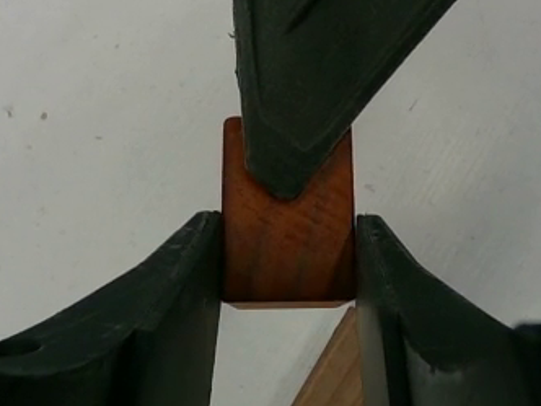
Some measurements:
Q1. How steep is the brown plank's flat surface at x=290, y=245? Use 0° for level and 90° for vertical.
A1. 17°.

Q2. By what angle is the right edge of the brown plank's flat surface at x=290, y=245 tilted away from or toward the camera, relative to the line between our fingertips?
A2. 2° away.

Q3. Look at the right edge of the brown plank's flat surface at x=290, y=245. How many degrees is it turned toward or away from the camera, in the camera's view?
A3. 0°.

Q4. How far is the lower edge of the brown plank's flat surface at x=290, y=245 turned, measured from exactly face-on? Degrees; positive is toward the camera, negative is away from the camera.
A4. 4

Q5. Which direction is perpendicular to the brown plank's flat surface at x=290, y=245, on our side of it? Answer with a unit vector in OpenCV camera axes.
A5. (-0.02, -0.13, -0.99)

